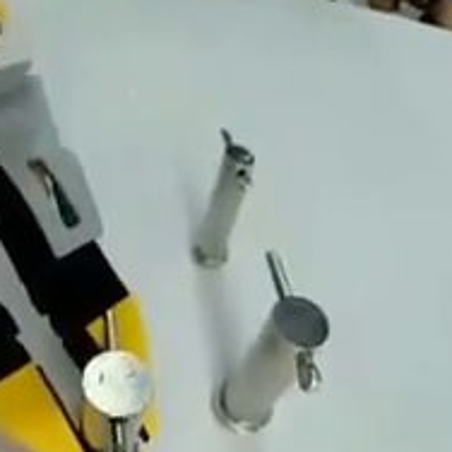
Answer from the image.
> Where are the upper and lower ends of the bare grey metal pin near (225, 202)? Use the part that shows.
(245, 137) and (203, 266)
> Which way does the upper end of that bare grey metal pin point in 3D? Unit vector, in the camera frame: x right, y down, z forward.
[0.25, -0.68, -0.69]
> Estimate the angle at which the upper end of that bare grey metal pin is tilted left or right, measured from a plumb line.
0 deg
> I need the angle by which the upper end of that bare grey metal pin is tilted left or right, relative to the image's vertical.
right by 18 deg
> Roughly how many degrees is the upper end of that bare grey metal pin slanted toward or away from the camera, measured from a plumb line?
away from the camera by 1 deg
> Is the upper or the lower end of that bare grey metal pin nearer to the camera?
the upper end
